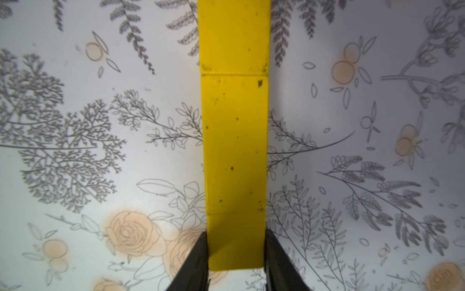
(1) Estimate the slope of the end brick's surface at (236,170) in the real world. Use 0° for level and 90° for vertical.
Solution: 1°
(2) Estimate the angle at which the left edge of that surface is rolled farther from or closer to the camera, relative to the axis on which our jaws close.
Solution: 5° closer
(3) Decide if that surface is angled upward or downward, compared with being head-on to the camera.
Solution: down
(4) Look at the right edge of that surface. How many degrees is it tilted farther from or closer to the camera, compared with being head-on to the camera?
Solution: 5° farther
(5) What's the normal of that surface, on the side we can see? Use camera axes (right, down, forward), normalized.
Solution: [0.06, 0.17, -0.98]
